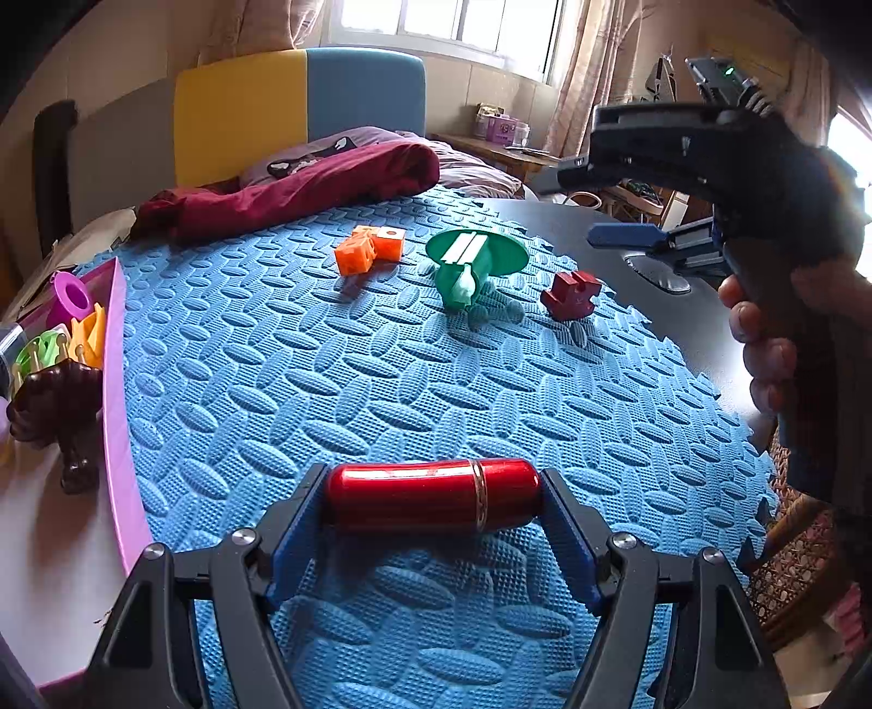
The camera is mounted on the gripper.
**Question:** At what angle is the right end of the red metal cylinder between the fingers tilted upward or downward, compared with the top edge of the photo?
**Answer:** Upward by 2°

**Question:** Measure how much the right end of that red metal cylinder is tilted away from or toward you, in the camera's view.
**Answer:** Away from me by 4°

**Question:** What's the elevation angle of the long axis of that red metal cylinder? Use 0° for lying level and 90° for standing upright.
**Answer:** 5°

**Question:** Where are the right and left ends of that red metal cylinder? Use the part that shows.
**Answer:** (540, 490) and (326, 498)

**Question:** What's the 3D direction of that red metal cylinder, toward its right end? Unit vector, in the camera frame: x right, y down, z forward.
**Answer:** x=1.00, y=-0.01, z=0.08

